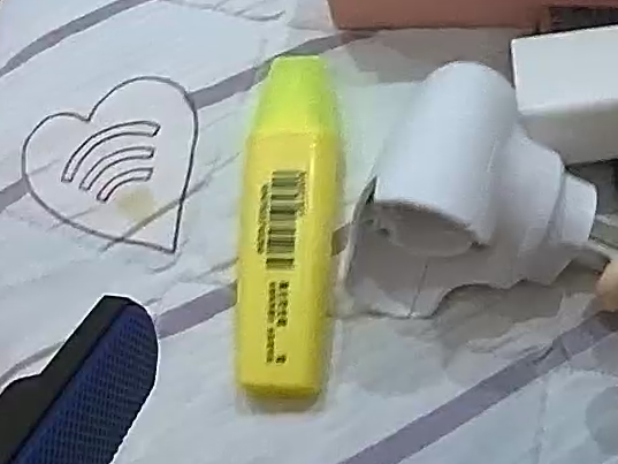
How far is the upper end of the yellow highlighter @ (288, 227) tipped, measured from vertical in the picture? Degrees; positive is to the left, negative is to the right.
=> -2
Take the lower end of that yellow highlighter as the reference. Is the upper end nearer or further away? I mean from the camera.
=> further away
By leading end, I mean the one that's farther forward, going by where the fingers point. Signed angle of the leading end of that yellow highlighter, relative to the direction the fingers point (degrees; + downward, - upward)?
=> -39
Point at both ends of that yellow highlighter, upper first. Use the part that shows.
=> (298, 56) and (284, 397)
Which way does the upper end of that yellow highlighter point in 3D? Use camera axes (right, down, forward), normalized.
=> [0.03, -0.91, 0.42]
